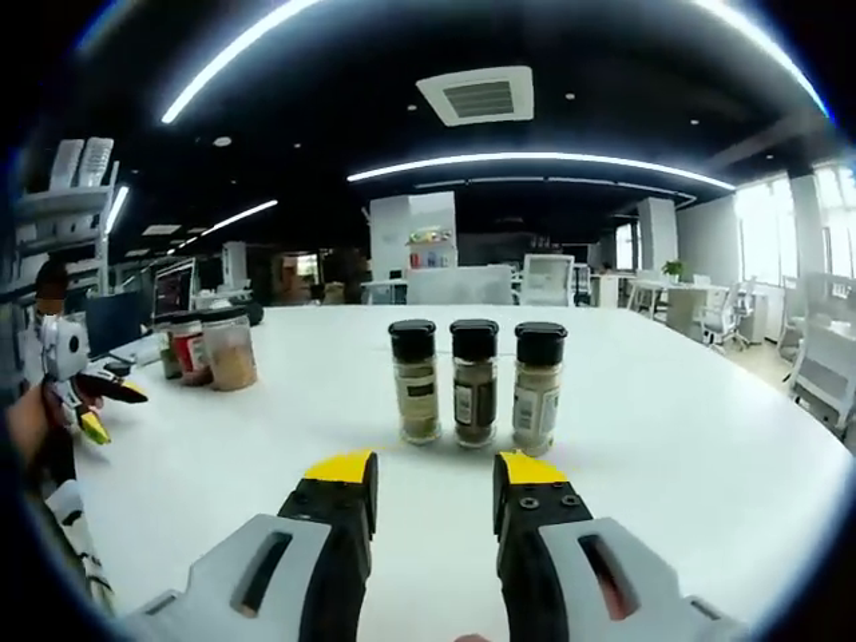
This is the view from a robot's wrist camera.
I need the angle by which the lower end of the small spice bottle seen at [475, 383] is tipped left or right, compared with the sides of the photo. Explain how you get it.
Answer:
Ends: lower [475, 447]; upper [473, 319]
Result: right by 1°
